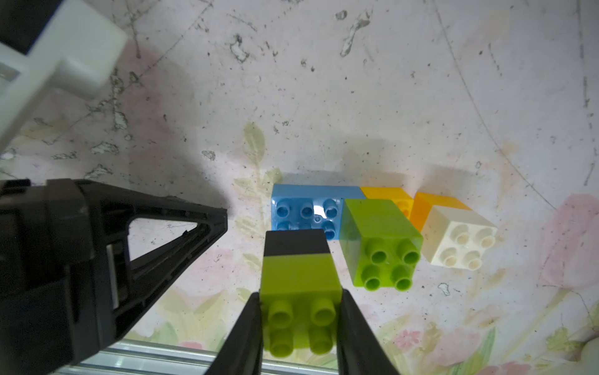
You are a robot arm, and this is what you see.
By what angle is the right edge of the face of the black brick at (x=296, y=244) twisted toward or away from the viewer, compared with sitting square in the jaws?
Toward the viewer by 1 degree.

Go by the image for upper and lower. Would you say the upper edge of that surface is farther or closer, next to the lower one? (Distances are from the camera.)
Farther.

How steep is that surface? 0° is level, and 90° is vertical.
88 degrees.

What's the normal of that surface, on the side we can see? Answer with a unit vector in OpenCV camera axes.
x=-0.01, y=-0.90, z=-0.43

